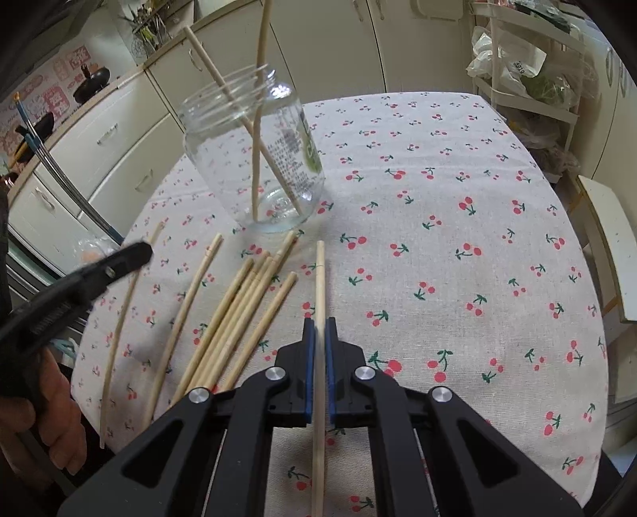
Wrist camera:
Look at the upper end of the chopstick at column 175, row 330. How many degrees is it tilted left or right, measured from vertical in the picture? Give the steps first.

Ends: upper column 220, row 234; lower column 145, row 431
Result: 21 degrees right

